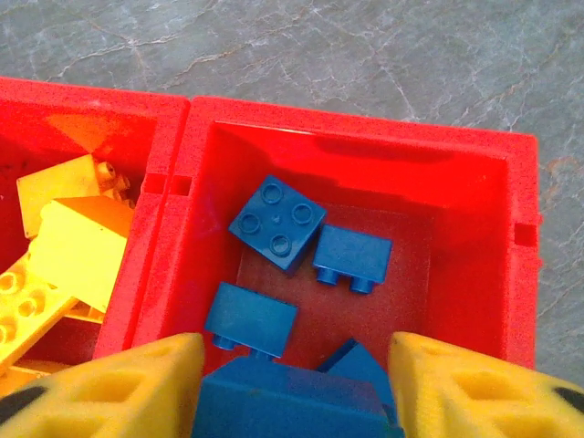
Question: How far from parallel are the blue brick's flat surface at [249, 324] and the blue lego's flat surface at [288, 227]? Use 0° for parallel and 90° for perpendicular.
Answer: 4 deg

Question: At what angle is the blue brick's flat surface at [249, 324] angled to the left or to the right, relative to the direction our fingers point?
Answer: 8 deg left

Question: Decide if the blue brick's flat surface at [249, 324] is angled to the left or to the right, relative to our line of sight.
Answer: left

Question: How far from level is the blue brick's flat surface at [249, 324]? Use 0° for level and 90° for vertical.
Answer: 5 deg

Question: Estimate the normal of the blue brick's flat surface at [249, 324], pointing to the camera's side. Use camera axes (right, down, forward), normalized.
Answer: x=-0.12, y=-0.18, z=-0.98

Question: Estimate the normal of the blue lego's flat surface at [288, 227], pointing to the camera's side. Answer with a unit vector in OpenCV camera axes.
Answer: x=-0.06, y=-0.19, z=-0.98

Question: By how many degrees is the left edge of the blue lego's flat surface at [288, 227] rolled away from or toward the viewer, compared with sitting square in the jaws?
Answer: 3 deg away

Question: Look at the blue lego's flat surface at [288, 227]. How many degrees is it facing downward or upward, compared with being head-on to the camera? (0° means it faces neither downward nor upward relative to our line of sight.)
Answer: 10 deg up

